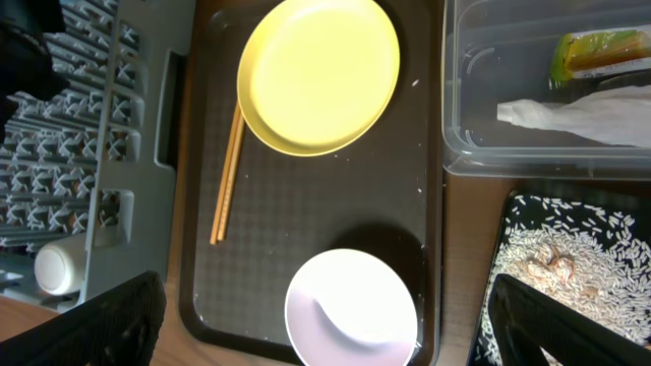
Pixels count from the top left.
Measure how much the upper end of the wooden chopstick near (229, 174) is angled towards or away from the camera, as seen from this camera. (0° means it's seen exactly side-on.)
towards by 1 degree
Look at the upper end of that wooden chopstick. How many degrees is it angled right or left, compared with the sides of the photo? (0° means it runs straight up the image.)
right by 10 degrees
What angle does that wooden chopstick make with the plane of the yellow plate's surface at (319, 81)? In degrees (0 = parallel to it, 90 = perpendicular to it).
0 degrees
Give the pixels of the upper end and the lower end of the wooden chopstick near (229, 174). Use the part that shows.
(241, 103) and (216, 244)
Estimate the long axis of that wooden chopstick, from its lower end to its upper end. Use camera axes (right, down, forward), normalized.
[0.17, -0.98, 0.00]
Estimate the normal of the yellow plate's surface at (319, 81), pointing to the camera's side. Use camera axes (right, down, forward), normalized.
[-0.35, -0.07, -0.93]
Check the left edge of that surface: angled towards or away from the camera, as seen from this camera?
away
